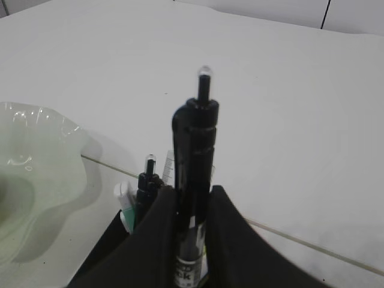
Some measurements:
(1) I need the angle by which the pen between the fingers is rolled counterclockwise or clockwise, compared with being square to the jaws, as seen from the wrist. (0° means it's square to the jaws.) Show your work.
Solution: Ends: upper x=201, y=66; lower x=187, y=287
Axis, lower to upper (right, down, forward): [0.05, -0.92, -0.39]
Fingers: [-0.02, -0.45, 0.89]
Result: Clockwise by 3°
